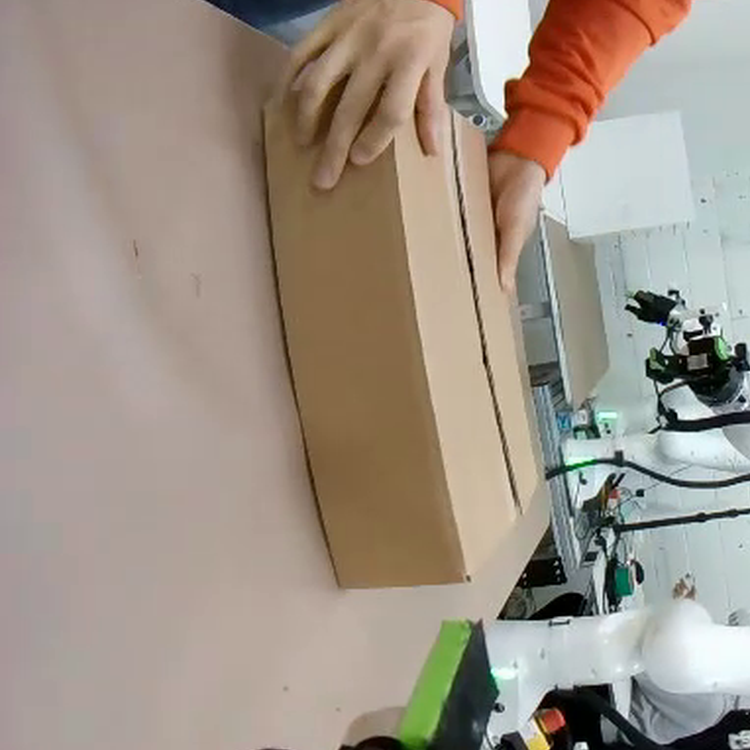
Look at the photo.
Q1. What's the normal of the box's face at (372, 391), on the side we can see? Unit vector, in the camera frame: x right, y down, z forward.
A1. x=-0.40, y=0.14, z=-0.90

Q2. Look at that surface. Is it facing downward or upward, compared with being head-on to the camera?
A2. down

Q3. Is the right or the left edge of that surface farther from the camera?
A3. left

